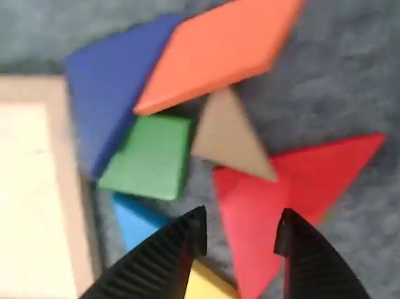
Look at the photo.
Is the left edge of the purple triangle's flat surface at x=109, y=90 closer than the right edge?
no
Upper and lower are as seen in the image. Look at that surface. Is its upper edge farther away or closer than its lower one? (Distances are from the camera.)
farther away
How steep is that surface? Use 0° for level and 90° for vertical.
20°
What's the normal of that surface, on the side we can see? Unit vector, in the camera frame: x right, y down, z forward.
[-0.22, -0.11, -0.97]
